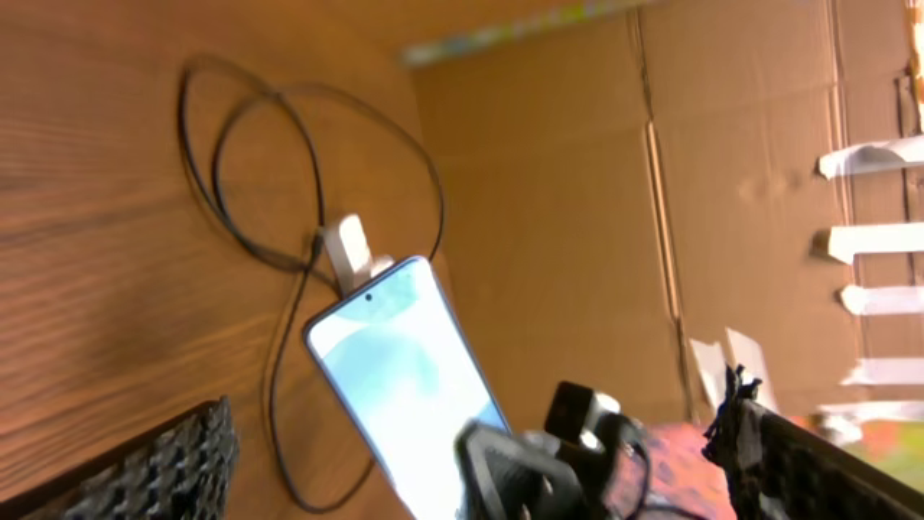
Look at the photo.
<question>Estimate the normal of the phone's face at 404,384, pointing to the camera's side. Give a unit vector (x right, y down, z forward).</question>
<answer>x=0.54, y=0.04, z=-0.84</answer>
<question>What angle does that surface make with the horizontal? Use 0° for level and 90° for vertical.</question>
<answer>44°</answer>
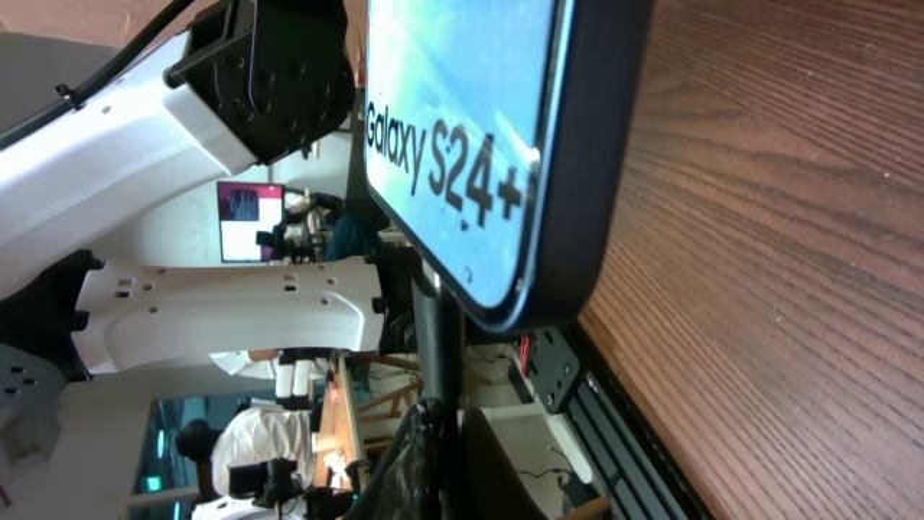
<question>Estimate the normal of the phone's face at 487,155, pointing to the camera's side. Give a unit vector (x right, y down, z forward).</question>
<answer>x=-0.90, y=0.00, z=-0.43</answer>
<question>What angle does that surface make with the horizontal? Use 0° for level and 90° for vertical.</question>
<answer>3°</answer>
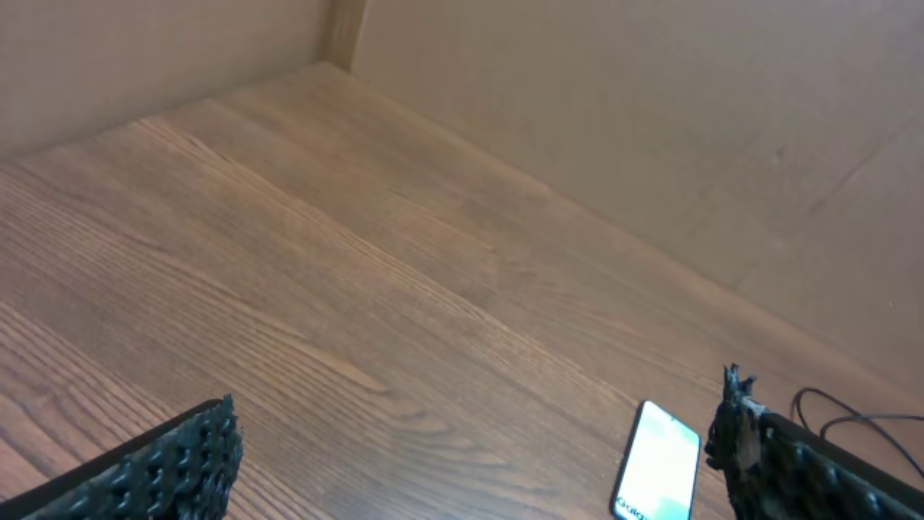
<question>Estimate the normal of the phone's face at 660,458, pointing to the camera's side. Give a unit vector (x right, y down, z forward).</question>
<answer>x=0.31, y=-0.71, z=-0.63</answer>
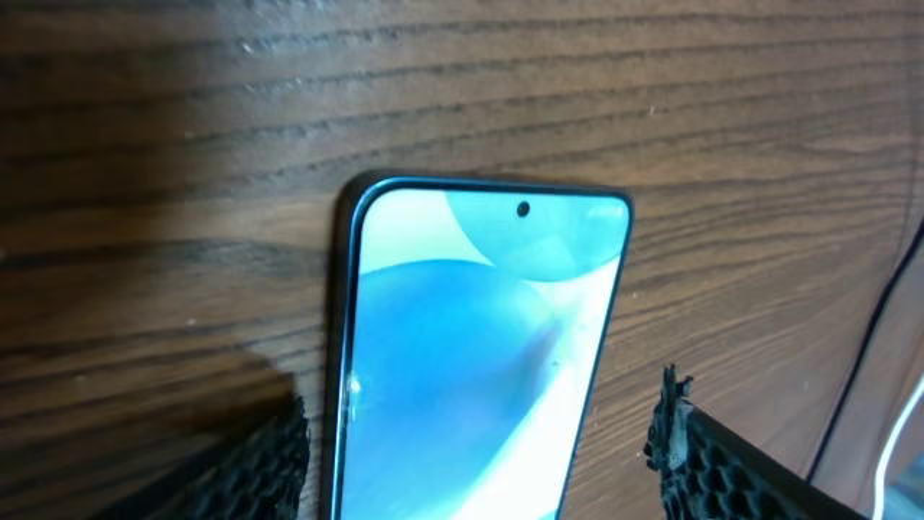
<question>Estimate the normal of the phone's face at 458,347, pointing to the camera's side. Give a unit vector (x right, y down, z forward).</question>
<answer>x=0.50, y=0.31, z=-0.81</answer>
